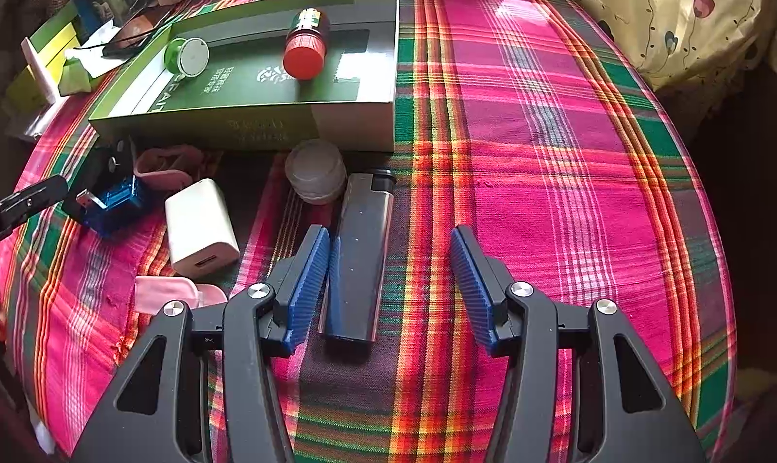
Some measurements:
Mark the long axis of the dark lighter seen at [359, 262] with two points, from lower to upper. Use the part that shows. [345, 356] and [373, 168]
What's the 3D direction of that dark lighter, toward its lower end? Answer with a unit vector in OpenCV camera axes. [-0.10, 0.92, -0.37]
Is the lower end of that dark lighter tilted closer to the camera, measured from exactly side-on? Yes
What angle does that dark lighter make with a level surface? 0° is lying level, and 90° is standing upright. 2 deg
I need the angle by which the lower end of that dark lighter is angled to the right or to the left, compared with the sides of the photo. Left by 9 deg
